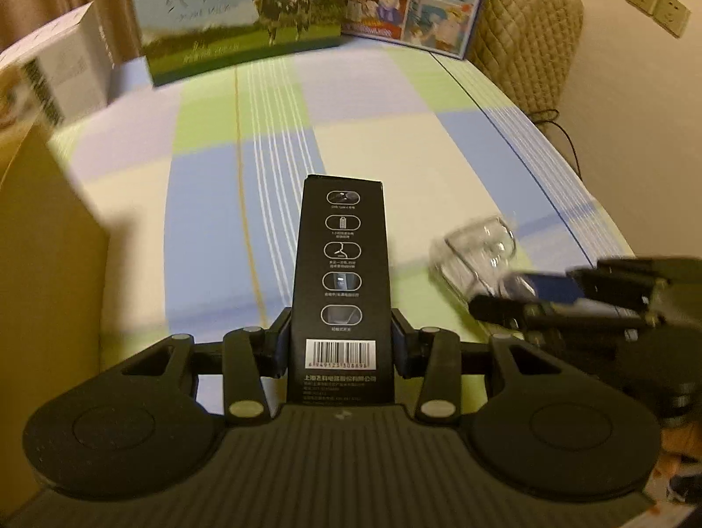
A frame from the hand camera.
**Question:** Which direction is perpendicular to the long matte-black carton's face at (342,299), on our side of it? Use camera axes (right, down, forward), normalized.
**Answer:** x=0.11, y=-0.45, z=-0.88

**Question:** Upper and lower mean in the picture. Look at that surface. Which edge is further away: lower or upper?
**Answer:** upper

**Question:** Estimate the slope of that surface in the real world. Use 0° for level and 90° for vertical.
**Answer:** 1 degree

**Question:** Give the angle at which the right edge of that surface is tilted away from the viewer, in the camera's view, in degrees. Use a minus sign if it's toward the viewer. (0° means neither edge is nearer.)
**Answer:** 5

